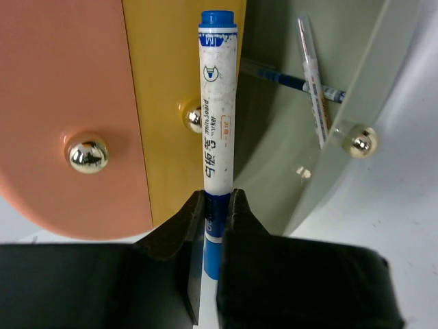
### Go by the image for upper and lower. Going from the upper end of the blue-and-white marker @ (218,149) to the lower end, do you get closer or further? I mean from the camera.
further

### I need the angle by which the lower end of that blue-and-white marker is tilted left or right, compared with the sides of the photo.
left by 2 degrees

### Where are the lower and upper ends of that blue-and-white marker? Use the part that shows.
(214,279) and (222,11)

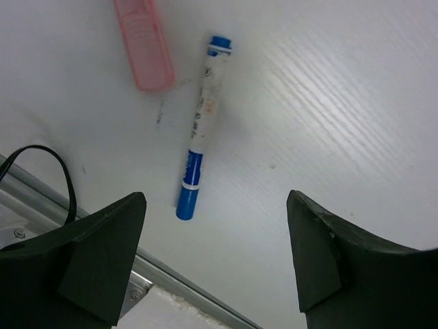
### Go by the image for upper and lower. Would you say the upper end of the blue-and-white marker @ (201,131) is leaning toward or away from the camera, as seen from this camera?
toward the camera

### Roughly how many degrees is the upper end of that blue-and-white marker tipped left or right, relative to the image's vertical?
right by 12 degrees

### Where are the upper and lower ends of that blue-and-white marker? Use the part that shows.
(222,37) and (183,220)

